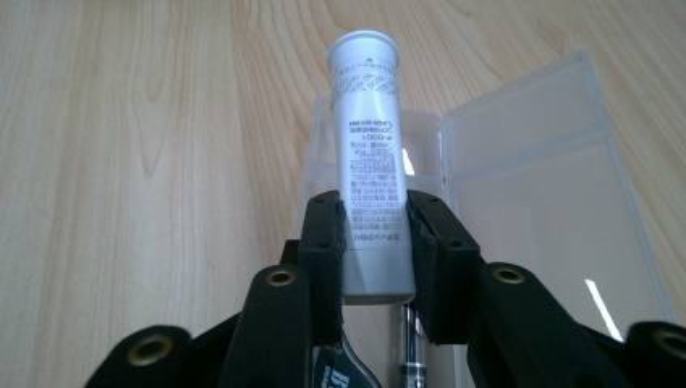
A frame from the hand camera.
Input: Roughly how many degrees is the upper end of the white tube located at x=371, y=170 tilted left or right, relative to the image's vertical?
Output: Left by 5°
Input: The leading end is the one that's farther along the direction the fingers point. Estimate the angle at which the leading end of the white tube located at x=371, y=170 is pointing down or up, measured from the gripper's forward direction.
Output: Up by 67°
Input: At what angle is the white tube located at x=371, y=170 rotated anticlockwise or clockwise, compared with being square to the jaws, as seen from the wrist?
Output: Anticlockwise by 6°
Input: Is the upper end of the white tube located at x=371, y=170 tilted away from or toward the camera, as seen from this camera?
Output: Away
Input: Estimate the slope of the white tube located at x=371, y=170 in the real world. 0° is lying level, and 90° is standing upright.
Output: 19°
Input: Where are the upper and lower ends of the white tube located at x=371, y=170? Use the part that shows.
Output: x=358, y=31 and x=383, y=303
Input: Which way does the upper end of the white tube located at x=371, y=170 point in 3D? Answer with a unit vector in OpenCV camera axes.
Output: x=-0.08, y=-0.99, z=0.10
